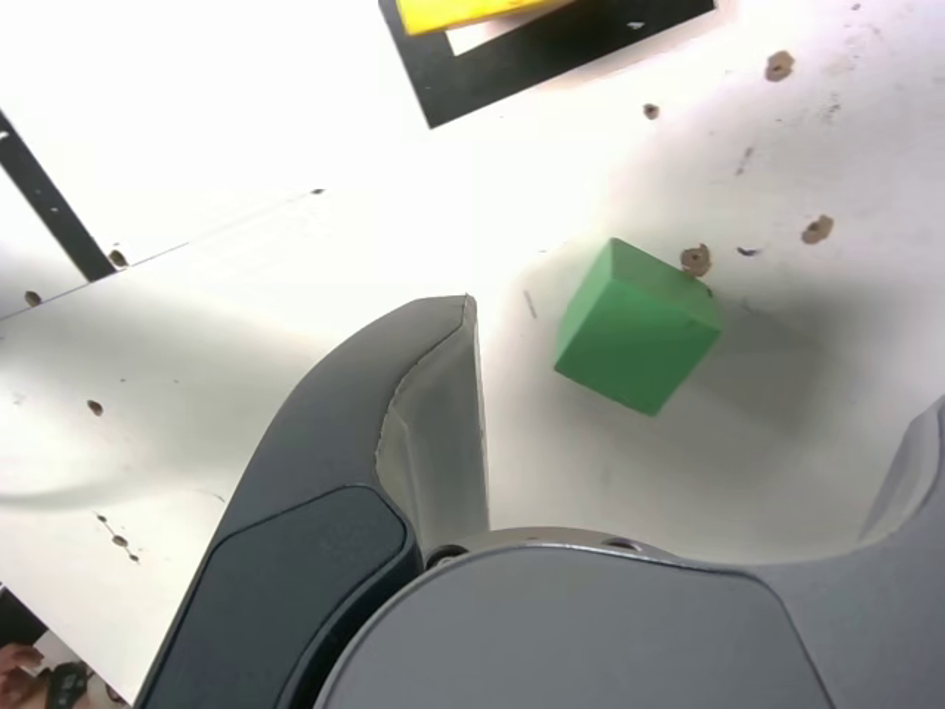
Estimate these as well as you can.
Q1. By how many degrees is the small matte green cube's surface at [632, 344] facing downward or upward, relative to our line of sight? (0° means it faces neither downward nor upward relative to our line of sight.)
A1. 29° down

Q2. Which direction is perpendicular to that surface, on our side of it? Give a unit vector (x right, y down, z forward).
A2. (-0.19, 0.50, -0.84)

